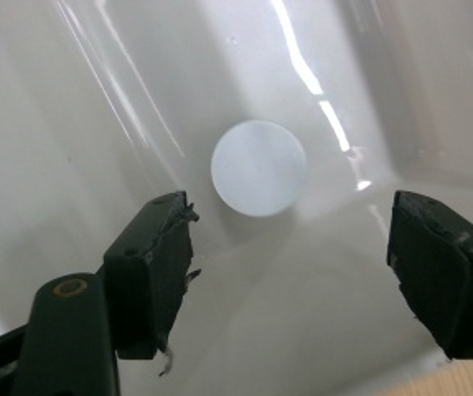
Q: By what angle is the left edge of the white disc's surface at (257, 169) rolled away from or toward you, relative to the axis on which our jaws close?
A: toward by 2°
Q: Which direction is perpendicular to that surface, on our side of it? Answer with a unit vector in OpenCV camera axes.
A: (-0.02, 0.15, -0.99)
